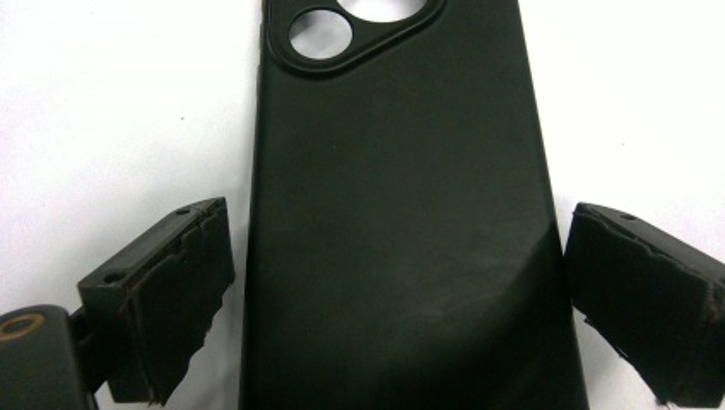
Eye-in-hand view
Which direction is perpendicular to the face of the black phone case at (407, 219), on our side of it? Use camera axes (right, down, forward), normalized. [-0.03, -0.25, -0.97]
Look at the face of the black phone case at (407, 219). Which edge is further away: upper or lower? Upper.
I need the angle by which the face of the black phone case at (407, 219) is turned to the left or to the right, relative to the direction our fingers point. 2 degrees left.
